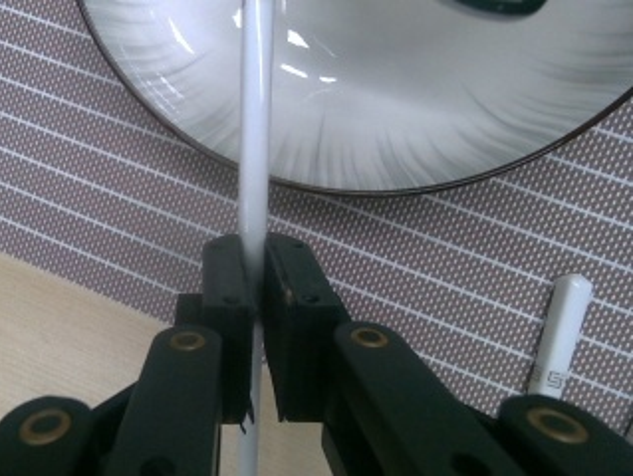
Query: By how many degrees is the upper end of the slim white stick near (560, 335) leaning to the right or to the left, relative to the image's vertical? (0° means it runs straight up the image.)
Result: To the right by 16 degrees
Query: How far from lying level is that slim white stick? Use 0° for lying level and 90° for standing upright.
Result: 1 degree
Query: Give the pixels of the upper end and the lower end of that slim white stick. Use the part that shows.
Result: (577, 274) and (542, 396)
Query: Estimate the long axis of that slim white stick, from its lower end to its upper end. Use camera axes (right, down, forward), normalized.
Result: x=0.21, y=-0.98, z=-0.05
